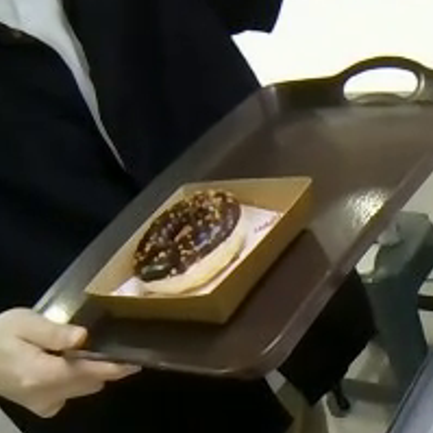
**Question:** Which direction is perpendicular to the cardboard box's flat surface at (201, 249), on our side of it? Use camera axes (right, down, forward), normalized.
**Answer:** [-0.39, -0.79, -0.47]

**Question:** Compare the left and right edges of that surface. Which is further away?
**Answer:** the left edge

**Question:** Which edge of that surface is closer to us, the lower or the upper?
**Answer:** the lower edge

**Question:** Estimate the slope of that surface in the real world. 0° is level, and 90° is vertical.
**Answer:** 4 degrees

